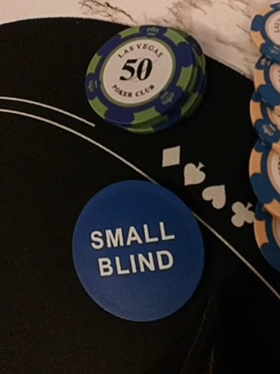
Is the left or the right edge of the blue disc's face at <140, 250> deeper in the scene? Left.
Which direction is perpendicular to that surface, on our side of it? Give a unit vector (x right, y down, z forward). (-0.33, -0.17, -0.93)
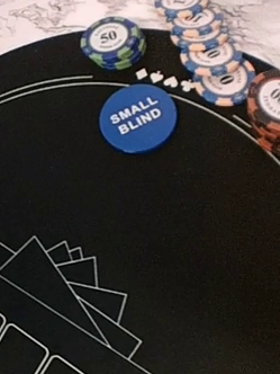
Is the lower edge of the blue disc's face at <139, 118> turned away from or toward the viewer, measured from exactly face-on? Toward.
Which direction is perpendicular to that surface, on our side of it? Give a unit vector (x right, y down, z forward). (-0.22, -0.38, -0.90)
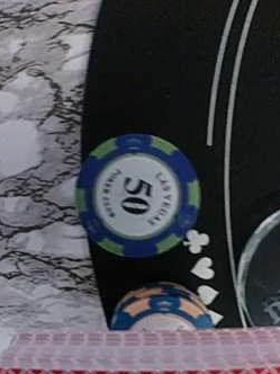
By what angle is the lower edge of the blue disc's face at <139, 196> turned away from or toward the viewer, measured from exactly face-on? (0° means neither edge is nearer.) Away by 7°.
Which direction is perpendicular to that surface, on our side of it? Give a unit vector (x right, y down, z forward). (-0.01, 0.09, -1.00)
